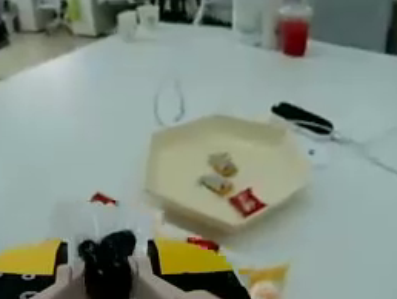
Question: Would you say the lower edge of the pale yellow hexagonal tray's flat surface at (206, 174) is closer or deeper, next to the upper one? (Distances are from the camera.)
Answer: closer

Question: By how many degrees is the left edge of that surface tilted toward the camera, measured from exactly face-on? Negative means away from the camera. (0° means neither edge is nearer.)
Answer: 0

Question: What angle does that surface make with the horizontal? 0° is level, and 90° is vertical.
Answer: 2 degrees

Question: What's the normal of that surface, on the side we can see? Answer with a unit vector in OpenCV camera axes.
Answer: [-0.02, -0.83, -0.56]

